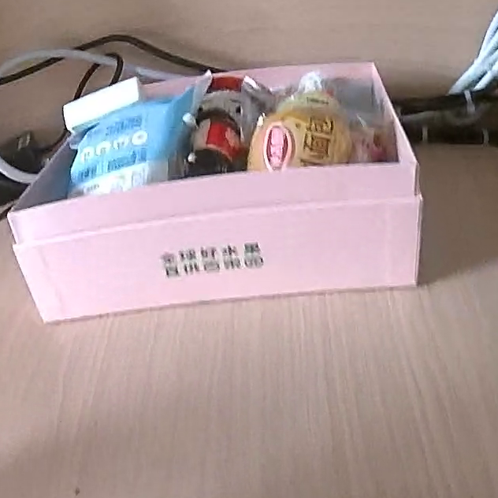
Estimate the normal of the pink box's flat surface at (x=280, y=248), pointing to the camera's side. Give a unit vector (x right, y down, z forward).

[0.00, 0.64, -0.77]

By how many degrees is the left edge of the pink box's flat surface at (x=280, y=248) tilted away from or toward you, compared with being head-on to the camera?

toward by 3 deg

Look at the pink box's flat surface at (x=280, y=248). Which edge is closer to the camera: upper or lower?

upper

